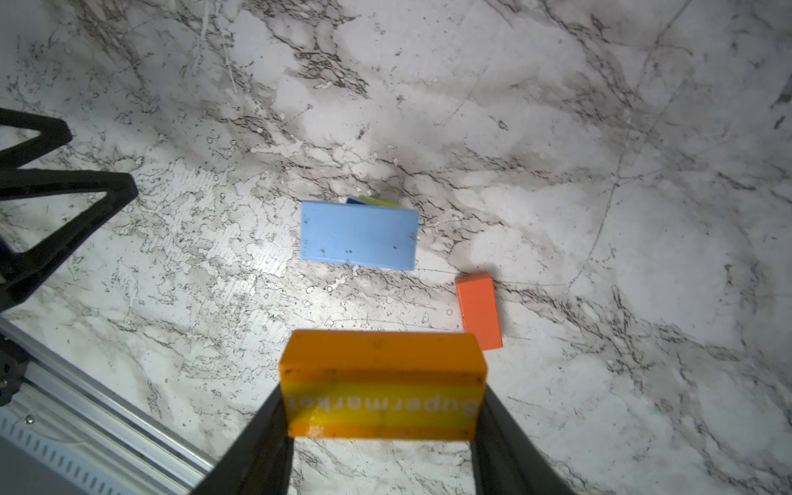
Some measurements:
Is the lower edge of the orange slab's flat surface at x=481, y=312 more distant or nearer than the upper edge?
more distant
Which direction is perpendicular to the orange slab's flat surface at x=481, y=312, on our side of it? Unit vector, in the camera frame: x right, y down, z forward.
x=-0.07, y=0.19, z=-0.98
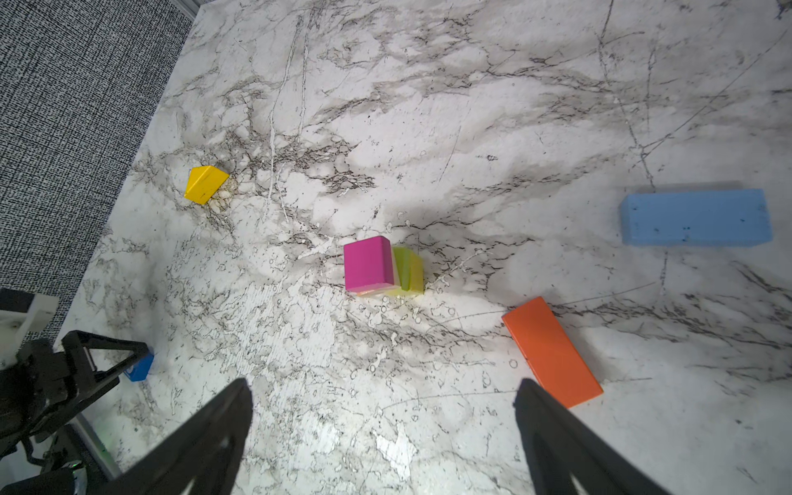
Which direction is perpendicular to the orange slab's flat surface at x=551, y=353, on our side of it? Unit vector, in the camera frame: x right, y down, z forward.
x=-0.39, y=-0.23, z=-0.89
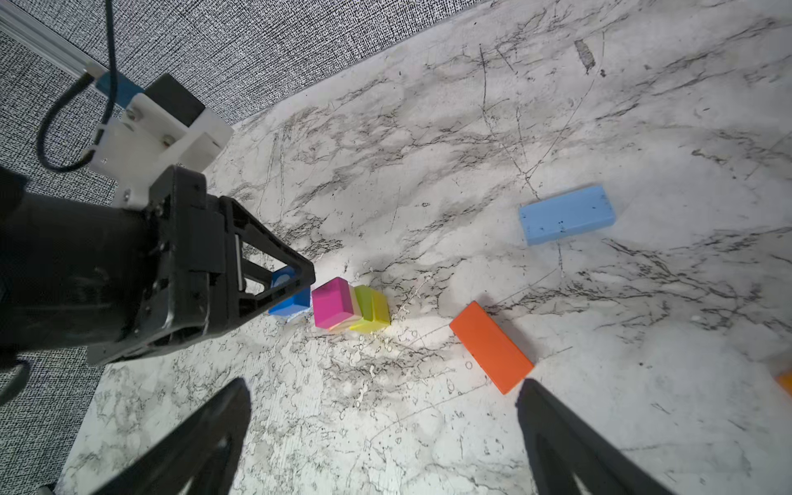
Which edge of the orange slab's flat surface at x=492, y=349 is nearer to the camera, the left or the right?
right
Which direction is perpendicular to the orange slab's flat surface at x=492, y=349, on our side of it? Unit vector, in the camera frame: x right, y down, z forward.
x=-0.47, y=-0.34, z=-0.82
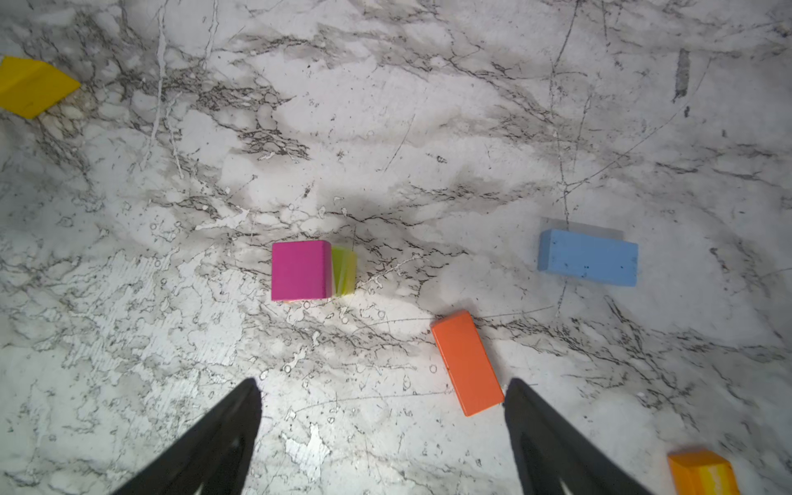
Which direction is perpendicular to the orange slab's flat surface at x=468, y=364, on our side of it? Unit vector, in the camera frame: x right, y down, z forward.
x=-0.04, y=-0.12, z=-0.99
